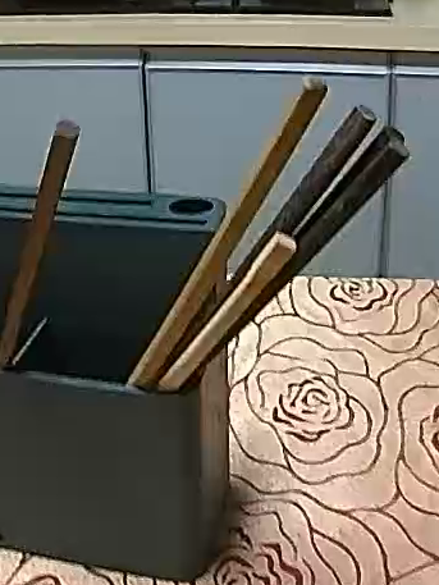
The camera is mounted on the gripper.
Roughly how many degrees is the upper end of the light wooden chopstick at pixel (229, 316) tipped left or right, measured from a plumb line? 32° right.
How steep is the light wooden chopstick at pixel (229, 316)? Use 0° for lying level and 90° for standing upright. 55°.
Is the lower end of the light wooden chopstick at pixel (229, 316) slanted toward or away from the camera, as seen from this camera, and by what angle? 39° away.
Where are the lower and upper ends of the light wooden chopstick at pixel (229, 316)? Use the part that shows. (162, 392) and (294, 240)
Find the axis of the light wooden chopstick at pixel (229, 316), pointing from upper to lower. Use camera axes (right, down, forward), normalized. x=-0.50, y=0.61, z=0.61
